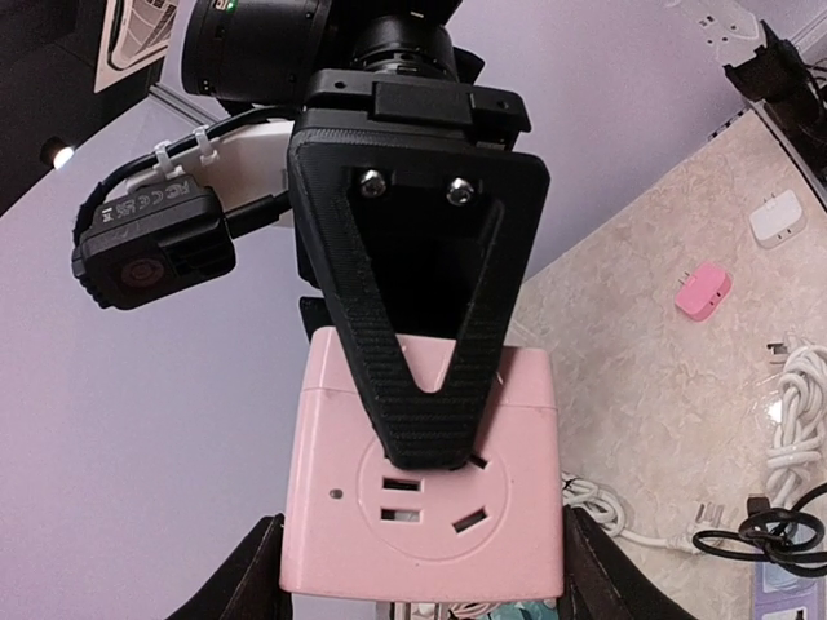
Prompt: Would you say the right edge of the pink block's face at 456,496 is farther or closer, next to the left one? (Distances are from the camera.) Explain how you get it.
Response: Normal (right, down, forward): [0.16, -0.47, -0.87]
Result: Farther.

